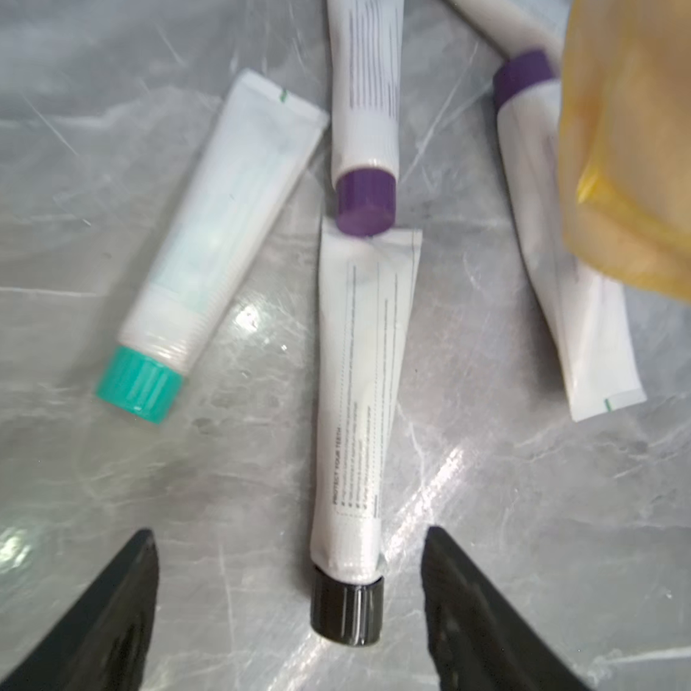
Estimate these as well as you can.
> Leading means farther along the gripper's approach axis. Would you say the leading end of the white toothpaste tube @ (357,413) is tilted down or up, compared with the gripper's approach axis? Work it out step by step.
Ends: upper (367,221); lower (344,643)
Axis, lower to upper (right, down, forward): x=0.07, y=-0.98, z=0.18
Fingers: x=-0.11, y=-0.50, z=0.86
Result: up
